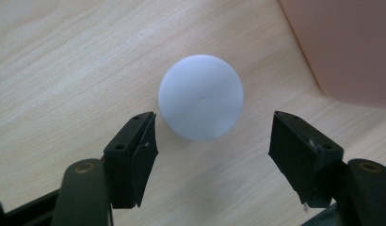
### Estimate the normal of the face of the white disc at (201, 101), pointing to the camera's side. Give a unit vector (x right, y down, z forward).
(0.14, 0.19, -0.97)

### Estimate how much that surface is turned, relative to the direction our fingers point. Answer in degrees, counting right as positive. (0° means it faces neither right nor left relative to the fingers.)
8

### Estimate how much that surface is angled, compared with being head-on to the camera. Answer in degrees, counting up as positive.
-8

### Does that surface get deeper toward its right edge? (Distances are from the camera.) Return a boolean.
True

